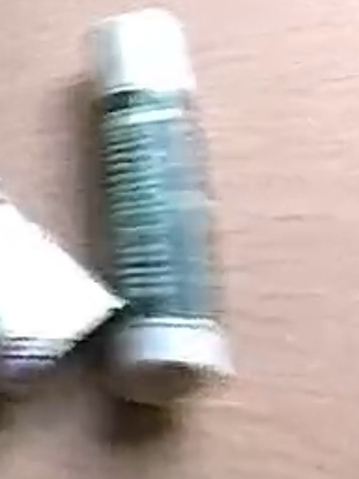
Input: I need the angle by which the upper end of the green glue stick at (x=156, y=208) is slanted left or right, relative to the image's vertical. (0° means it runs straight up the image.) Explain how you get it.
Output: Ends: upper (x=127, y=11); lower (x=173, y=406)
Result: Left by 7°.
